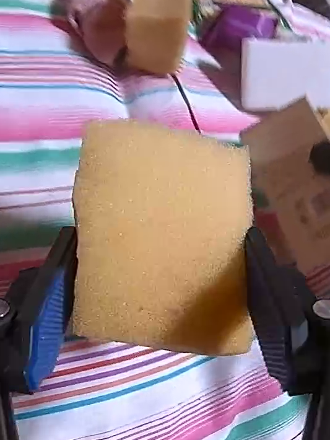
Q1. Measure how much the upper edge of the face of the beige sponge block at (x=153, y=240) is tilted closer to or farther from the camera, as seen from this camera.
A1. Farther from the camera by 4 degrees

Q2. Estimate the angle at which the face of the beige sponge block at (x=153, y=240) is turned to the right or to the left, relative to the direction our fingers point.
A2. To the right by 8 degrees

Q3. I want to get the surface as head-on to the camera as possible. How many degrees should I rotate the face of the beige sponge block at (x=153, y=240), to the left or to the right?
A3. Turn it to the left by 6 degrees

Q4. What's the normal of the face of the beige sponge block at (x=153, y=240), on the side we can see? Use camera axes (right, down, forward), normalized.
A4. (0.14, -0.12, -0.98)

